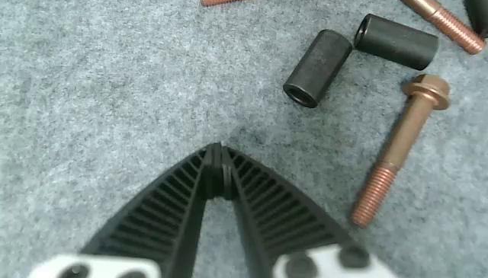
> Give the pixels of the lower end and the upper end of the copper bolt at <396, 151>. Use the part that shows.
<357, 225> and <436, 76>
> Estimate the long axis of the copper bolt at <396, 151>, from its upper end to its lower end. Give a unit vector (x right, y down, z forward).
(-0.53, 0.84, -0.08)
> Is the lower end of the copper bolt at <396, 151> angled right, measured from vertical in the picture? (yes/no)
No
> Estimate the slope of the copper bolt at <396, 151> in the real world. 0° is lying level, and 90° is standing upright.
5 deg
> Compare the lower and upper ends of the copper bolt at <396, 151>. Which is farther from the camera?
Upper
